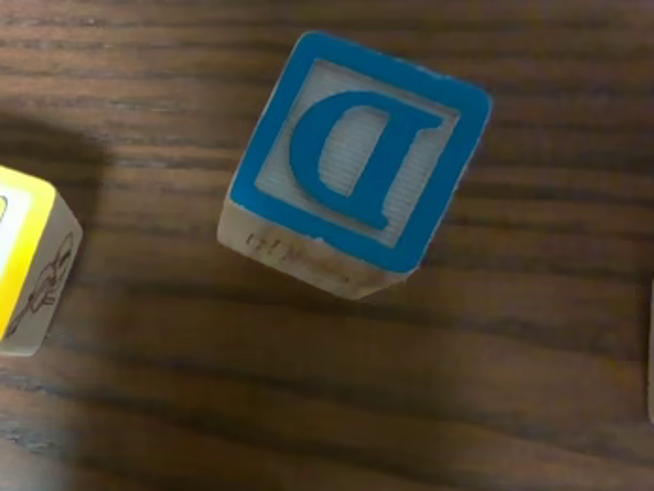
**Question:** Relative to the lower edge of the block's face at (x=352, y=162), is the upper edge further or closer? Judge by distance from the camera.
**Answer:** Further

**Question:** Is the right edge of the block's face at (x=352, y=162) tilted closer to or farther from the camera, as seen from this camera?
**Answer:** Farther

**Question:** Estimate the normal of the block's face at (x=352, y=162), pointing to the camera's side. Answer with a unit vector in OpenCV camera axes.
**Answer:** [0.21, -0.21, -0.96]

